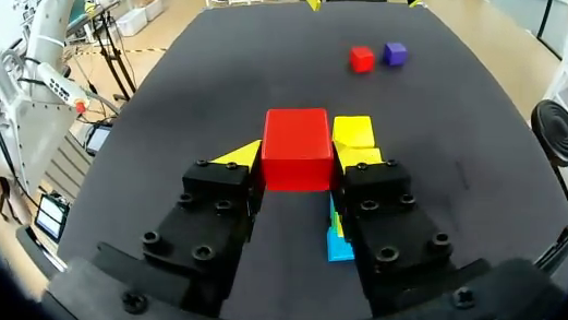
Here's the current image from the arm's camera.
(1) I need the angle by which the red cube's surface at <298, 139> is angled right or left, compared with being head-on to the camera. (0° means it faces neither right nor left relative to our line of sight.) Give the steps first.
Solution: Normal (right, down, forward): (-0.06, -0.56, -0.83)
Result: Left by 1°.
